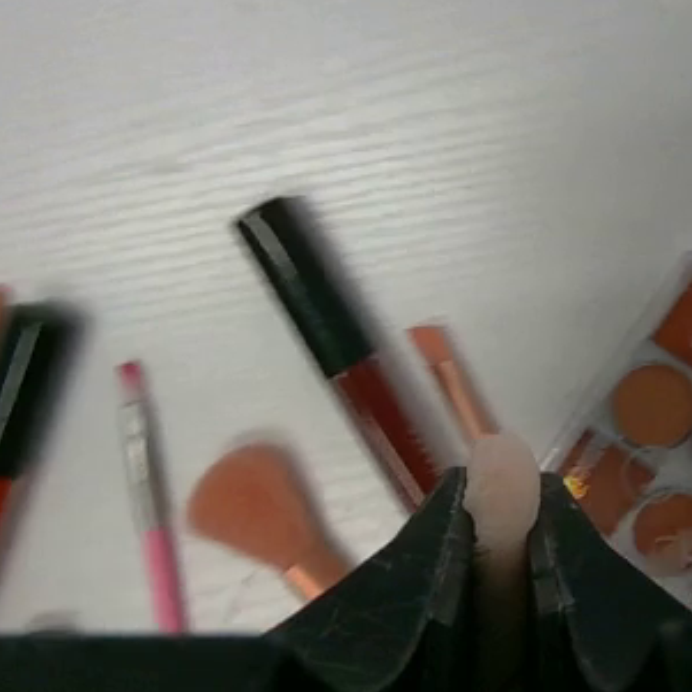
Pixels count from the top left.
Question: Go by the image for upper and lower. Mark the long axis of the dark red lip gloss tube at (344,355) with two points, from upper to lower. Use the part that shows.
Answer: (256,207) and (429,499)

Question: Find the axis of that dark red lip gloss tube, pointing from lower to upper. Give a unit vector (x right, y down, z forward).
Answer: (-0.50, -0.86, -0.06)

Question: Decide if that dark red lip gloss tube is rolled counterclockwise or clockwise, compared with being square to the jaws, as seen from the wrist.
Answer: Counterclockwise.

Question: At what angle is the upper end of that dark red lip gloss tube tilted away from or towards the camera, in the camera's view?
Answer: 4 degrees towards the camera.

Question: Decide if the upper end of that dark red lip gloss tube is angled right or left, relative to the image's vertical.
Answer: Left.

